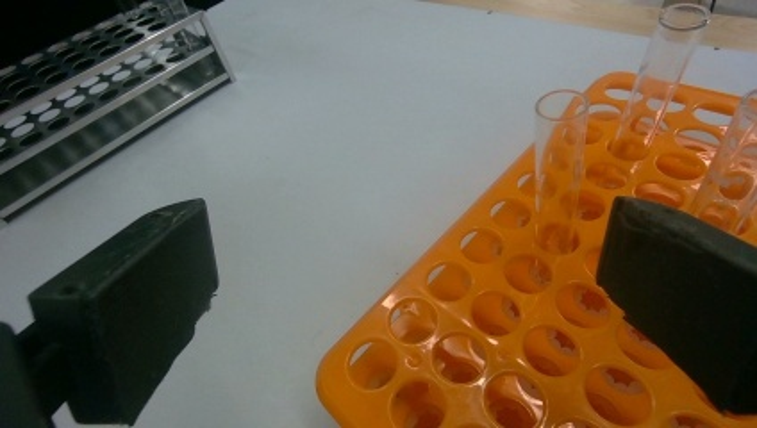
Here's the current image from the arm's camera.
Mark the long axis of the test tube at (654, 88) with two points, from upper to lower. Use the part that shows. (693, 4) and (622, 159)
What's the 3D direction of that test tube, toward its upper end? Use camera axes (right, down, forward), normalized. x=-0.29, y=-0.44, z=-0.85
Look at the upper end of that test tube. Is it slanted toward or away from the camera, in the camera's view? Toward
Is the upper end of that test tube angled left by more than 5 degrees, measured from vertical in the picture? No
